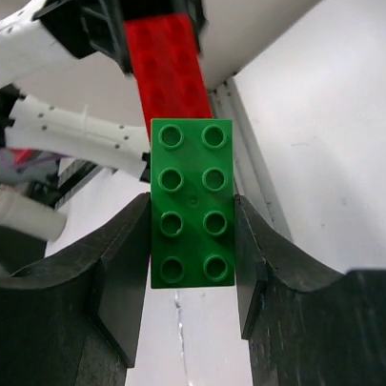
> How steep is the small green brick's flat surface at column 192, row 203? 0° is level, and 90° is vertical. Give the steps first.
Normal (right, down, forward): (0.01, -0.04, -1.00)
Up: (-0.69, -0.41, -0.60)
Result: 52 degrees
